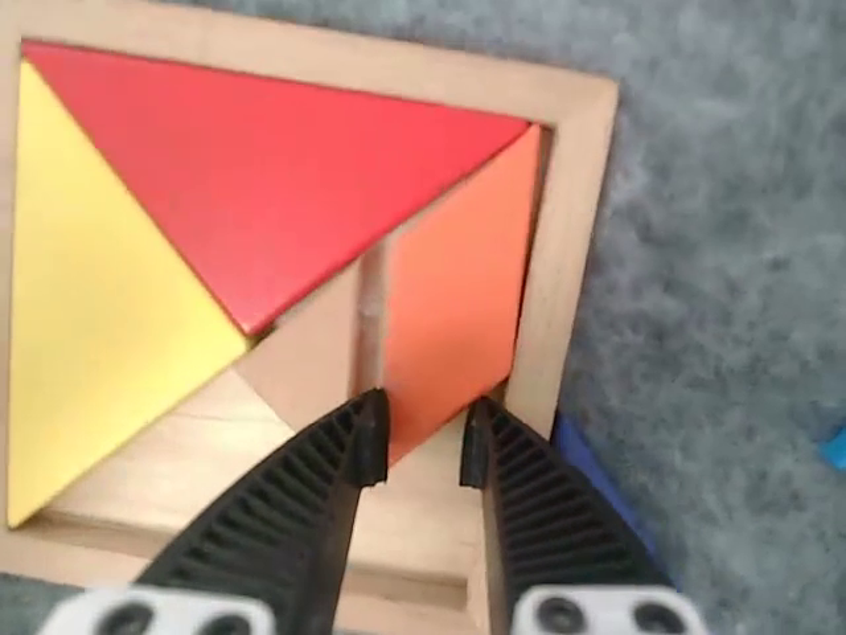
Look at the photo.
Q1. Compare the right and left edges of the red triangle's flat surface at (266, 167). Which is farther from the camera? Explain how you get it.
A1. Normal (right, down, forward): (-0.09, 0.18, -0.98)
Result: left

